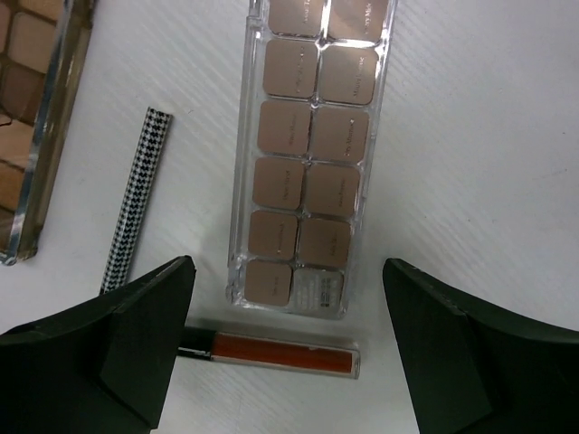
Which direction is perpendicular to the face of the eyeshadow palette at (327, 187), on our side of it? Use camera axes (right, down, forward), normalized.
[-0.10, 0.23, -0.97]
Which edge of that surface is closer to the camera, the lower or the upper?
the upper edge
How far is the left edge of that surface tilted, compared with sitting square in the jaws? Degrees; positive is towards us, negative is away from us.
-5
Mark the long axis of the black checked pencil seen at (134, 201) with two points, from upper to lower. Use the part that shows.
(159, 110) and (110, 294)
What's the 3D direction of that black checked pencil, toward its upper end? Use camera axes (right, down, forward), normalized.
[0.36, -0.90, -0.25]
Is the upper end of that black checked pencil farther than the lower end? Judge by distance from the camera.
no
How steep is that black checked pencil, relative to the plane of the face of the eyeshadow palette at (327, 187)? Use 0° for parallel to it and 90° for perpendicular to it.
0 degrees
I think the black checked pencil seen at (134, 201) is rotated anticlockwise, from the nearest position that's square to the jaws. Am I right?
no
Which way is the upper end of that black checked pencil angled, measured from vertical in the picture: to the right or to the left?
to the right
